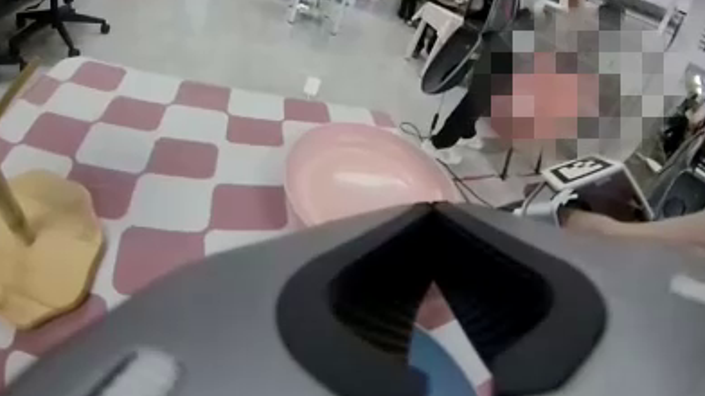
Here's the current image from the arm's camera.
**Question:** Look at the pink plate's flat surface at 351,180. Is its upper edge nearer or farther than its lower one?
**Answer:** Farther

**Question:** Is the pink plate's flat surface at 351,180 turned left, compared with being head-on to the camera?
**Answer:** No

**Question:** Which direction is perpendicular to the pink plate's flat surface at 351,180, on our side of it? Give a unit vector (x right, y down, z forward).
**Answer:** [0.28, -0.61, -0.74]

